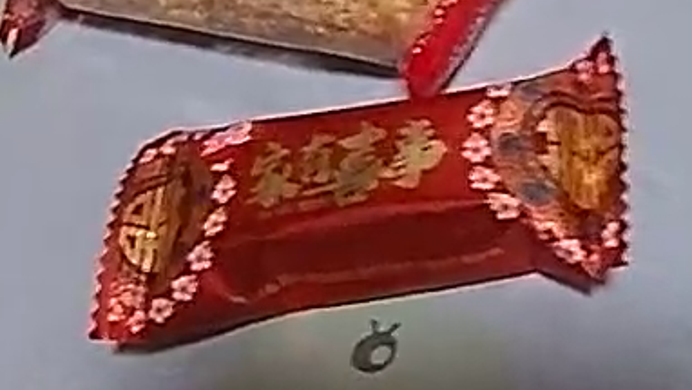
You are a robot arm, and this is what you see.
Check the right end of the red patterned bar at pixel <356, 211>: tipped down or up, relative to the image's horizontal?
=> up
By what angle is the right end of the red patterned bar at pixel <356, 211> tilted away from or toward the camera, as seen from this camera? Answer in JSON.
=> {"direction": "toward", "degrees": 21}
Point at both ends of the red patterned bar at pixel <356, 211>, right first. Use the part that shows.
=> <641, 161> and <73, 259>
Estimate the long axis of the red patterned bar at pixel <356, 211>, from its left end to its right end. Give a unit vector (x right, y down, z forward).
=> (0.92, -0.16, -0.35)
